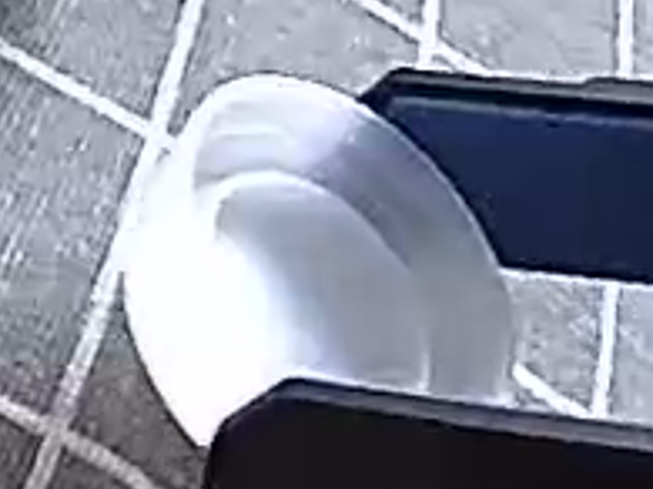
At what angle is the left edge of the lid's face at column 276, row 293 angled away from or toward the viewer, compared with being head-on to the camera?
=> 47 degrees toward the viewer
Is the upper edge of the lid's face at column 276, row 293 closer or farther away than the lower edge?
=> farther away
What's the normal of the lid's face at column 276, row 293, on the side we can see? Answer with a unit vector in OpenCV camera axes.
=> x=0.69, y=-0.38, z=-0.62
